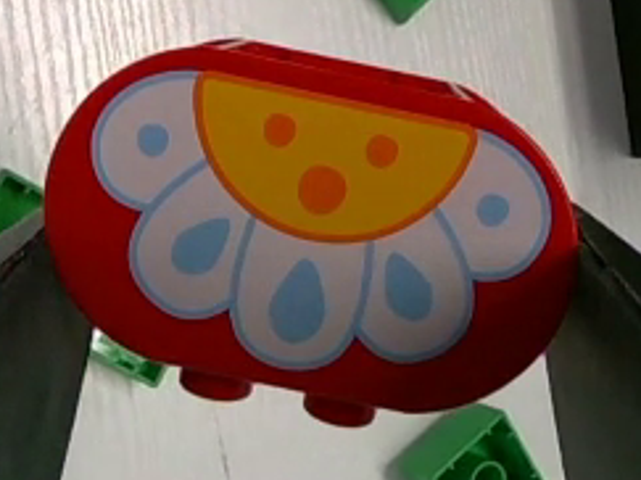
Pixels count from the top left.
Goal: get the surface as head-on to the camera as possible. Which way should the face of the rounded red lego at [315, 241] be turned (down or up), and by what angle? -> Turn it up by 13 deg.
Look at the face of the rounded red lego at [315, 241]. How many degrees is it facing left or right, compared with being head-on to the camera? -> Left by 4 deg.
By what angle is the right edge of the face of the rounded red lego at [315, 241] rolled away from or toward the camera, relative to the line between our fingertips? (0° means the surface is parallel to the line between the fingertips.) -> Toward by 2 deg.
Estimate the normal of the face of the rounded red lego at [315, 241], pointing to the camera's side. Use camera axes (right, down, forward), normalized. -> (-0.07, 0.23, -0.97)
